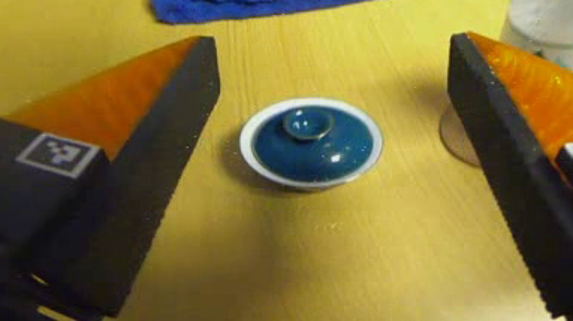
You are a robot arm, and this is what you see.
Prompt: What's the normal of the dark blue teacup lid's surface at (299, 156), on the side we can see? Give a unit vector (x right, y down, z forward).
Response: (-0.11, -0.22, -0.97)

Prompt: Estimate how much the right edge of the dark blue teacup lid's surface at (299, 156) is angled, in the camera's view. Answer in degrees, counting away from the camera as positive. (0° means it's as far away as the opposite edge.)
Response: -5

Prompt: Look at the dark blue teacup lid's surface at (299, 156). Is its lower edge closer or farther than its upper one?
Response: closer

